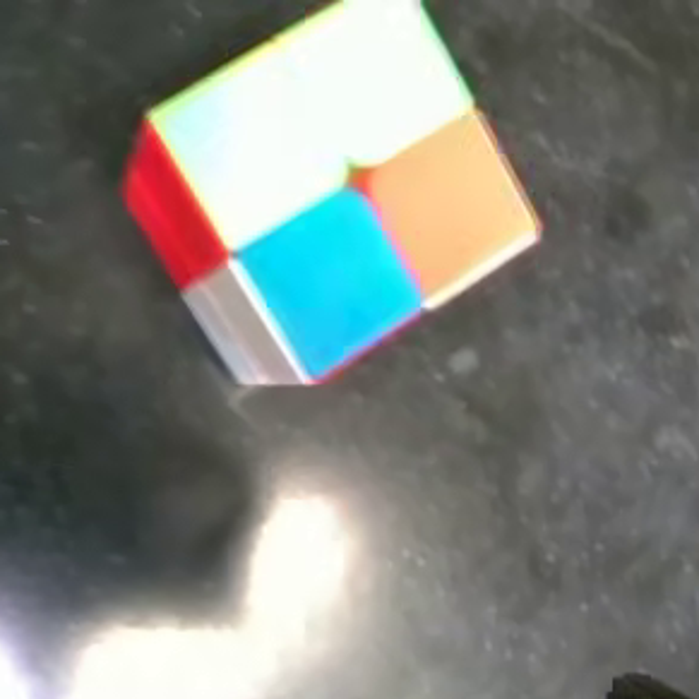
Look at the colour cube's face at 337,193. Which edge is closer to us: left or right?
The left edge
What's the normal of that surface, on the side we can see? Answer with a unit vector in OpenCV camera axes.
(0.33, -0.01, -0.94)
